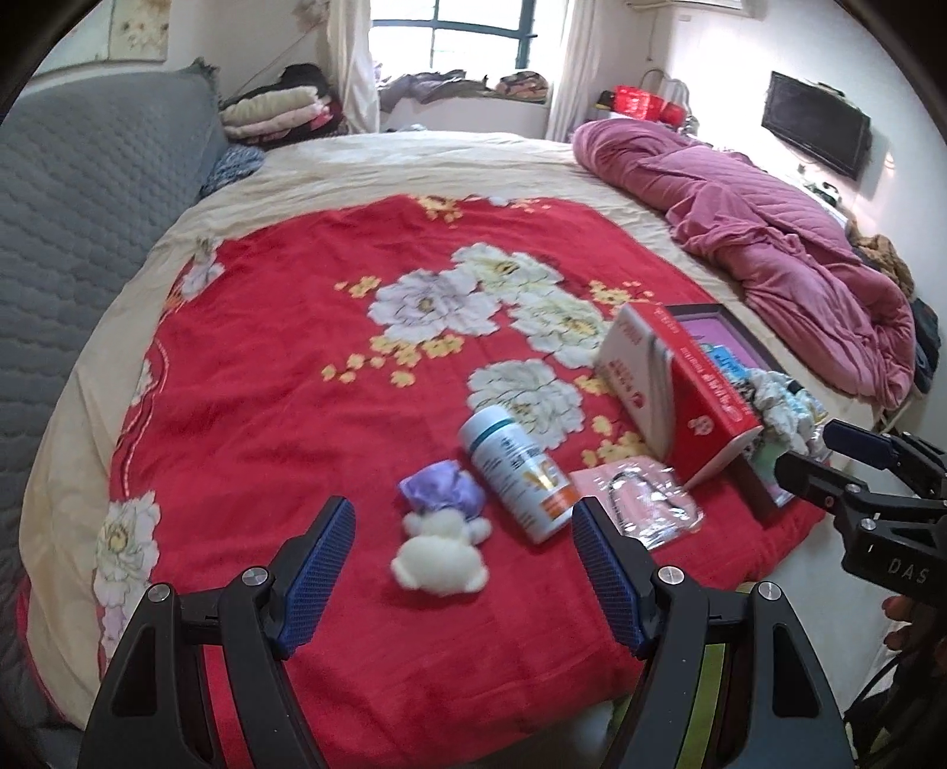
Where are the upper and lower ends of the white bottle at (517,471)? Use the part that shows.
(472,414) and (562,528)

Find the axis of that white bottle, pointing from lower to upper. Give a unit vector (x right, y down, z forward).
(-0.56, -0.67, 0.49)

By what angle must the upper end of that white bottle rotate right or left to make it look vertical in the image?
Turn it right by 39°

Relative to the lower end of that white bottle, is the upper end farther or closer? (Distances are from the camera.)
Farther

